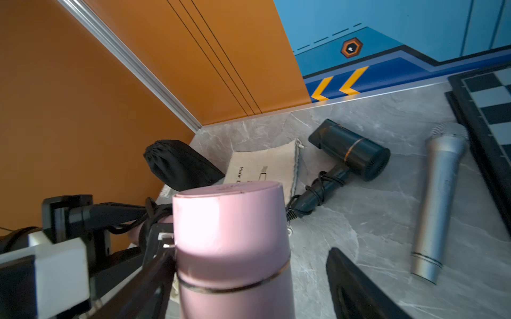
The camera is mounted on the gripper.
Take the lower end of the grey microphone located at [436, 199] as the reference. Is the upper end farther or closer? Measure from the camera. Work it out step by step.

Ends: upper [449, 122]; lower [423, 278]
Axis, lower to upper (right, down, forward): x=0.45, y=-0.85, z=0.28
Result: Farther.

